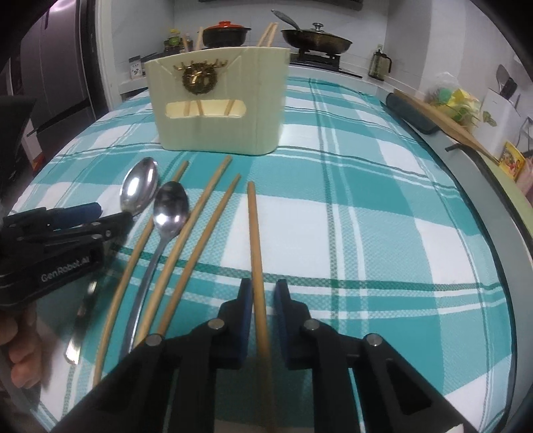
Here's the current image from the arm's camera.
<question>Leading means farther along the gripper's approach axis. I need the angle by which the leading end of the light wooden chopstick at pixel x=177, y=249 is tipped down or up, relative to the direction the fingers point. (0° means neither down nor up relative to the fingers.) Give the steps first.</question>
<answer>Ends: upper x=229, y=155; lower x=137, y=348
Axis, lower to upper (right, down, forward): x=0.19, y=-0.73, z=0.66
Fingers: x=-0.02, y=-0.19, z=0.98
Result: up by 37 deg</answer>
